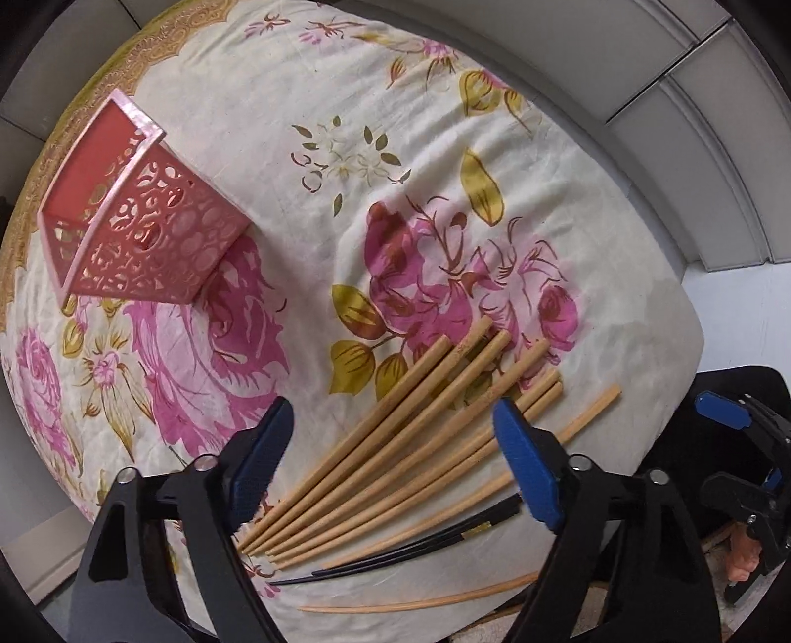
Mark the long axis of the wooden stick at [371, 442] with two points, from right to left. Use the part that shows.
[490, 318] and [244, 552]
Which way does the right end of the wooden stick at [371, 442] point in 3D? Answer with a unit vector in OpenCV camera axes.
x=0.69, y=-0.72, z=0.03
